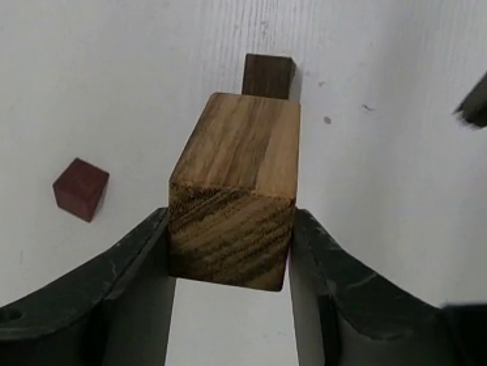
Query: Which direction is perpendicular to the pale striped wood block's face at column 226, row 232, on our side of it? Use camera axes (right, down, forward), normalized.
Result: (-0.10, 0.52, -0.85)
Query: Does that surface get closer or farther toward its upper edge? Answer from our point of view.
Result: Closer.
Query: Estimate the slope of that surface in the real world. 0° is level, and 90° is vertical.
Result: 25 deg.
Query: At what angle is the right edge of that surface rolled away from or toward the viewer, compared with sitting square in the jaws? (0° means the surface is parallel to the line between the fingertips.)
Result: 5 deg toward.
